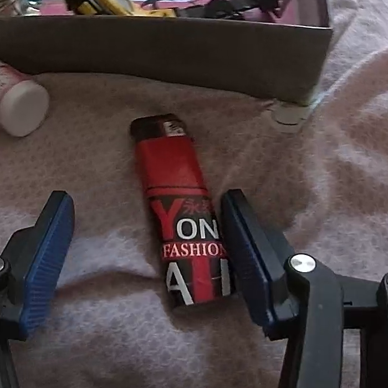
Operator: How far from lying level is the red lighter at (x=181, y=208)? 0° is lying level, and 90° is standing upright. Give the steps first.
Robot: Ends: lower (x=206, y=301); upper (x=154, y=114)
Axis, upper to lower (right, down, forward): x=0.27, y=0.88, z=-0.39
Up: x=0.00, y=-0.41, z=-0.91
Result: 0°
